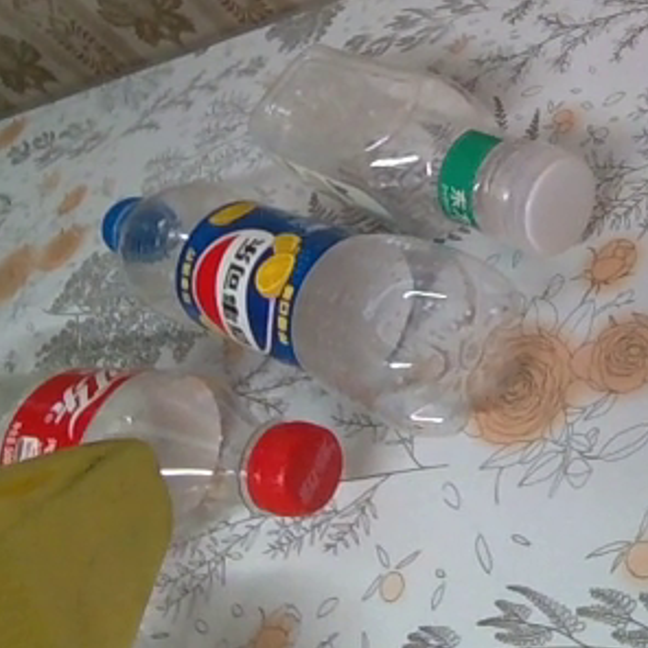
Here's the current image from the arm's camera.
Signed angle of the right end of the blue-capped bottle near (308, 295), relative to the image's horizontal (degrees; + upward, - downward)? -23
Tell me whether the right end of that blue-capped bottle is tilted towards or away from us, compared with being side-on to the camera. towards
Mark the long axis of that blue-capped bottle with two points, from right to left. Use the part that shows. (492, 371) and (108, 211)
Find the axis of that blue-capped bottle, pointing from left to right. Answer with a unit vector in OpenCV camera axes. x=0.64, y=0.30, z=-0.71
